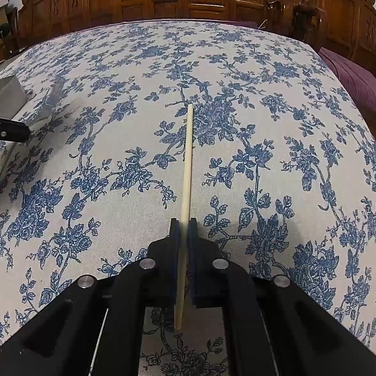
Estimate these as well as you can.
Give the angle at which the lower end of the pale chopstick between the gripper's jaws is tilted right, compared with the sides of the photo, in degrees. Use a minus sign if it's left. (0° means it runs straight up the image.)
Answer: -3
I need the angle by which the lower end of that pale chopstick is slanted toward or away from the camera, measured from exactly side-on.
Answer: 25° toward
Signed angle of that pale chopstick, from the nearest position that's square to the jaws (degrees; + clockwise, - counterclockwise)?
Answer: 4
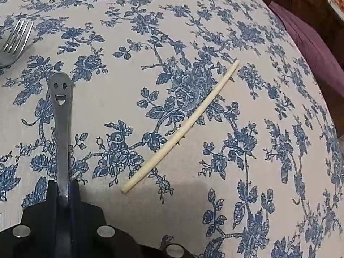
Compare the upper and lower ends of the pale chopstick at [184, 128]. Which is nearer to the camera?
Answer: lower
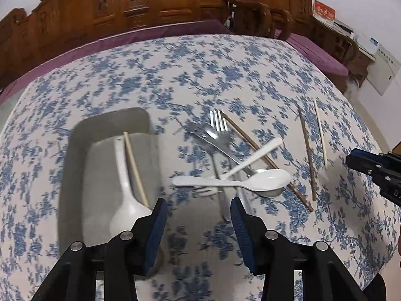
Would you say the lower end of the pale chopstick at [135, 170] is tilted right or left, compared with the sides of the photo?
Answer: right
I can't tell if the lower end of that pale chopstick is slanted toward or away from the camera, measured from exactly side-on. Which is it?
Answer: toward
